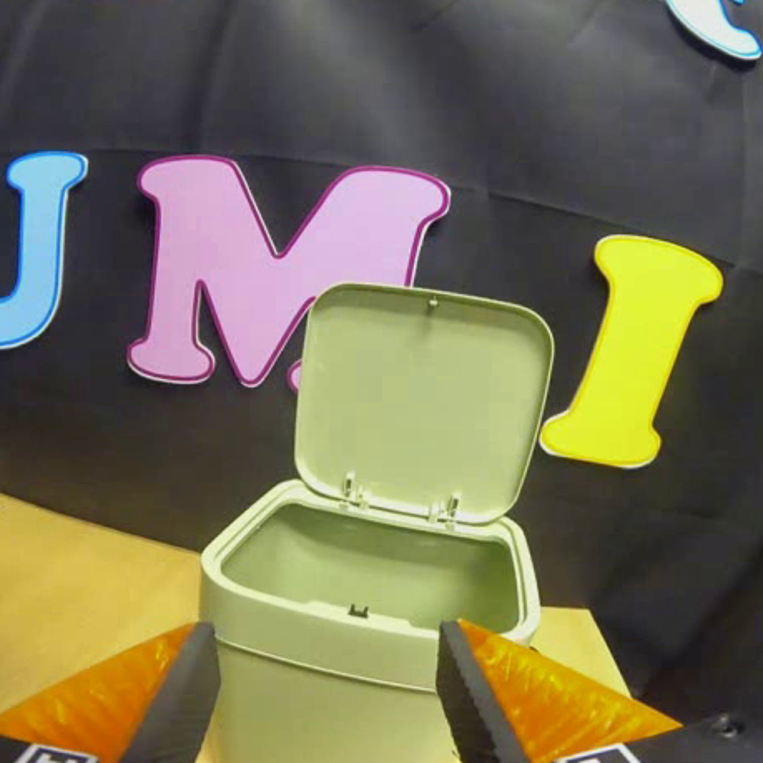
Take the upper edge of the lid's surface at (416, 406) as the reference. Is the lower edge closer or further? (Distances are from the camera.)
further
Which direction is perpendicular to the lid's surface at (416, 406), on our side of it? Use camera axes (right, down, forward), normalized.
[-0.16, 0.22, -0.96]
